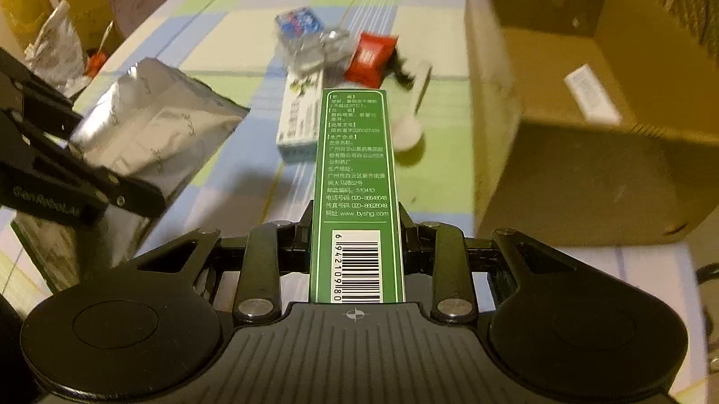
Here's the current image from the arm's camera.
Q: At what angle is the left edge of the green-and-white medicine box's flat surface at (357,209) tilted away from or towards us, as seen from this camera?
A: 0°.
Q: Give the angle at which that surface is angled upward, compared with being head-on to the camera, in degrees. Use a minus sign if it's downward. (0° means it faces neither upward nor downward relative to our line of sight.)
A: 28
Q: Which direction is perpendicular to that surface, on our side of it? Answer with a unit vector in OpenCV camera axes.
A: [0.01, -0.48, -0.88]
